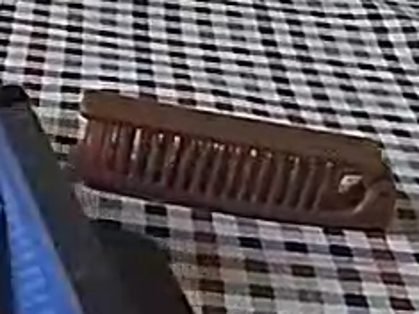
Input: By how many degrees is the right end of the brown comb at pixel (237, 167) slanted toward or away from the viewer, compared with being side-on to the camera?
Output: Away from the viewer by 7°
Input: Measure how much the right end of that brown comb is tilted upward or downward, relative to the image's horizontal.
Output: Downward by 10°
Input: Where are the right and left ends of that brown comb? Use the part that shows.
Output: (400, 194) and (73, 135)
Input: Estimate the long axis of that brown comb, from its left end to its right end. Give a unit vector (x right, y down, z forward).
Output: [0.98, 0.20, 0.09]
